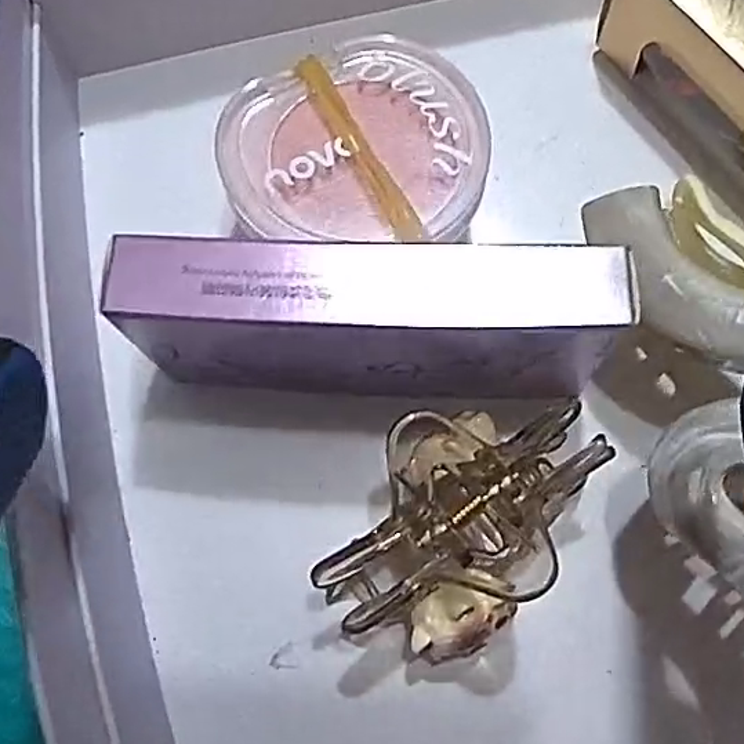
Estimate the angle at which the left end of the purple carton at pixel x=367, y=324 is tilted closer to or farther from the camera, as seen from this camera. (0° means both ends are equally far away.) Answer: closer by 1 degree
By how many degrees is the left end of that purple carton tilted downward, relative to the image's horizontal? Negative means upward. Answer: -3
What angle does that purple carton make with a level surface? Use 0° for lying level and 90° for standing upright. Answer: 3 degrees
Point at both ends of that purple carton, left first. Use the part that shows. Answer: x=98, y=301 and x=636, y=331
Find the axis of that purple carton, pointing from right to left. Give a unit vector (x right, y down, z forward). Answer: [-1.00, -0.05, -0.02]
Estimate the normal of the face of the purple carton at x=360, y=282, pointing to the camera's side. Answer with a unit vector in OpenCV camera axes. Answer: [-0.02, -0.13, -0.99]
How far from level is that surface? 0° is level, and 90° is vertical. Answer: 7 degrees
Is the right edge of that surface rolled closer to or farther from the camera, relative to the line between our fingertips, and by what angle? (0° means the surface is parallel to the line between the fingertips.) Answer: closer by 1 degree
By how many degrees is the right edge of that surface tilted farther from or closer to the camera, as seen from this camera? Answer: closer by 2 degrees
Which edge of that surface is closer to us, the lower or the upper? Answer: lower
